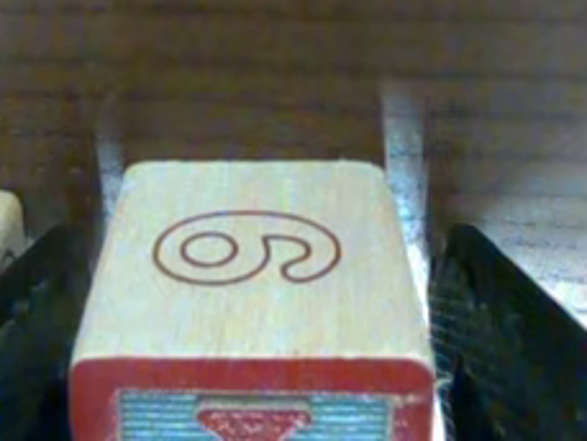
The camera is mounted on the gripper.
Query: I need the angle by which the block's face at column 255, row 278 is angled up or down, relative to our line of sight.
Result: up by 48°
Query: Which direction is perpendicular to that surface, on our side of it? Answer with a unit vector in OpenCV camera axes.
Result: (0.01, -0.79, -0.62)
